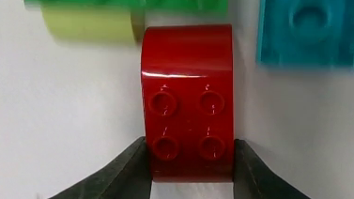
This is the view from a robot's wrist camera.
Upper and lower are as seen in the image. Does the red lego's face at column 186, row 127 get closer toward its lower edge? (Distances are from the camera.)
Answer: No
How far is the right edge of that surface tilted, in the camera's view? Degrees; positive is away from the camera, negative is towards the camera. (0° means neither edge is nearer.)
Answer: -6
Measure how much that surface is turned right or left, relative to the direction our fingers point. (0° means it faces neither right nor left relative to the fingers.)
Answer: Left by 2 degrees
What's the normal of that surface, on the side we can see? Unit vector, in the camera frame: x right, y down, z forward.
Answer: x=-0.12, y=0.37, z=-0.92
